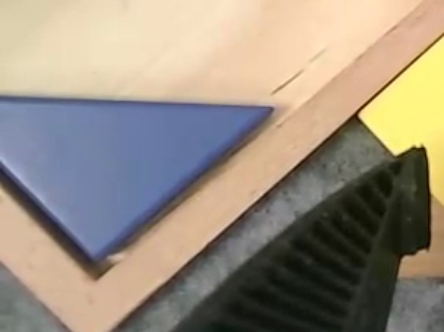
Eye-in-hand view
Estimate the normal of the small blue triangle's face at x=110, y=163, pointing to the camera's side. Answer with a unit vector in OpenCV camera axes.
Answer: [-0.11, 0.01, -0.99]
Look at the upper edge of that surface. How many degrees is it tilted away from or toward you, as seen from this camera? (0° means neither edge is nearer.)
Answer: 0°
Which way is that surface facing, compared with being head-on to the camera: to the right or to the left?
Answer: to the left
